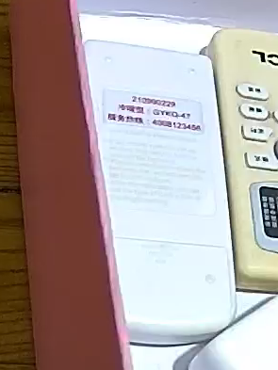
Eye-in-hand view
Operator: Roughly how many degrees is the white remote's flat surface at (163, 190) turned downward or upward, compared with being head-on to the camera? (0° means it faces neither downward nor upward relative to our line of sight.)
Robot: Up by 31°
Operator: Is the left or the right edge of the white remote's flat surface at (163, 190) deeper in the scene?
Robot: Right
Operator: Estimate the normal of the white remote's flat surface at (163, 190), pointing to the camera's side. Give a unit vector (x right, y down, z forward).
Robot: (0.25, -0.50, -0.83)
